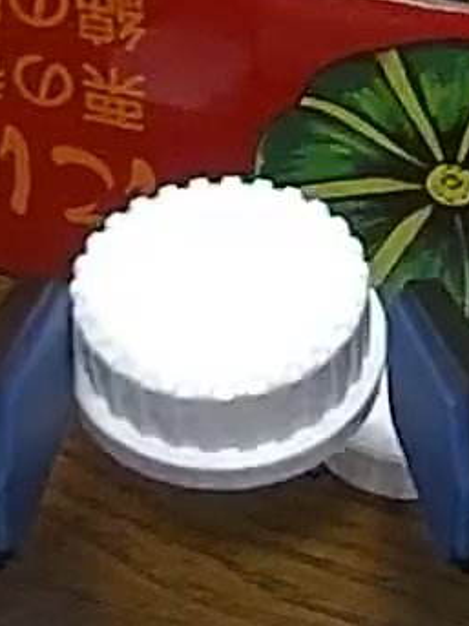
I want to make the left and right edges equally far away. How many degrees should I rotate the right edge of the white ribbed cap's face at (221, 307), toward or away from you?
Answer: turn it toward me by 1°
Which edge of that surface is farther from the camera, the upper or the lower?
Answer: upper
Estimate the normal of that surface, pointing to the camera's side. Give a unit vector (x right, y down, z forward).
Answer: (0.01, -0.67, -0.74)
